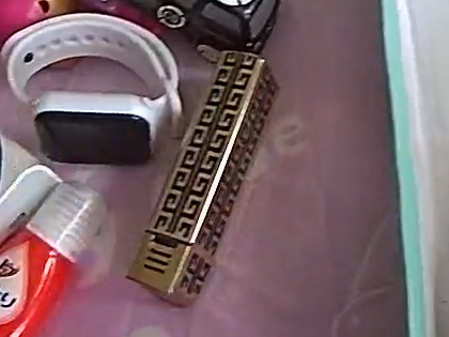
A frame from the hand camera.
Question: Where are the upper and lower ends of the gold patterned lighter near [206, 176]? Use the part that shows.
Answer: [255, 53] and [157, 297]

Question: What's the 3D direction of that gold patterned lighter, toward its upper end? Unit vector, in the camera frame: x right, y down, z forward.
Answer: (0.35, -0.89, 0.28)

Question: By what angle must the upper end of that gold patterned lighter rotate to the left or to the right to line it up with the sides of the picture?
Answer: turn it left by 22°

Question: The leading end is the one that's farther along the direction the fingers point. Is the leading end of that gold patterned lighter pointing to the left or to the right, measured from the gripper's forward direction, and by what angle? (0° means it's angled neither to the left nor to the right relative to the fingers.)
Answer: right by 22°

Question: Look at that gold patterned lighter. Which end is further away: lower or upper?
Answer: upper

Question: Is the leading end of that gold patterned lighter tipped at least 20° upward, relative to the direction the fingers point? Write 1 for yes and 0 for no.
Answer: 1

